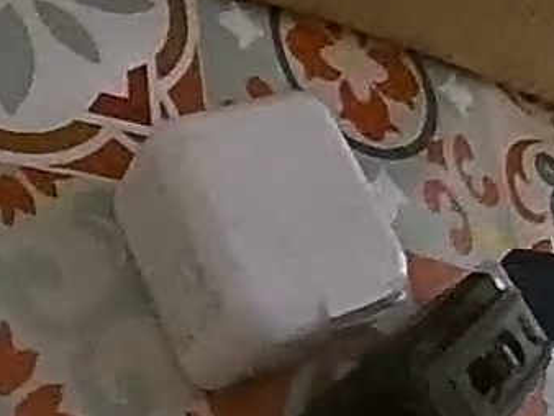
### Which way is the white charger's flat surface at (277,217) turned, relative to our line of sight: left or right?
Right

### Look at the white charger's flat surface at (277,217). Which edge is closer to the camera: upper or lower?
The lower edge

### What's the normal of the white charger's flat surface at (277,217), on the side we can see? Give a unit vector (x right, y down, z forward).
(0.46, -0.48, -0.75)

